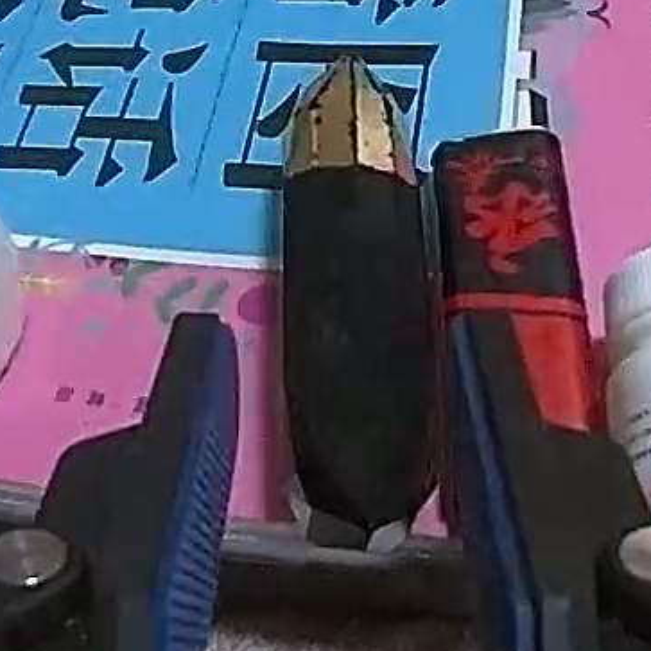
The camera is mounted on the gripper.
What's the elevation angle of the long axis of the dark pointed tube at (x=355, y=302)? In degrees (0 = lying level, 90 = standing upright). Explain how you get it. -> Ends: lower (x=368, y=546); upper (x=342, y=58)
Axis, upper to lower (right, down, forward): (0.03, 0.87, -0.49)
Up: (-0.16, -0.42, -0.89)
Result: 4°
